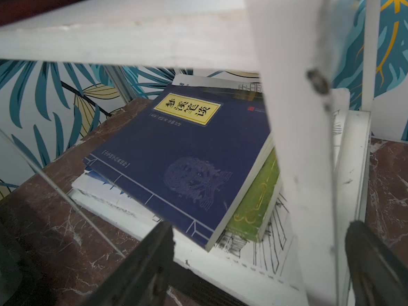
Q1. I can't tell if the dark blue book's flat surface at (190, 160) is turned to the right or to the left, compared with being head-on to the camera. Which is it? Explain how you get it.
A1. Normal (right, down, forward): [-0.38, -0.64, -0.66]
Result: To the left

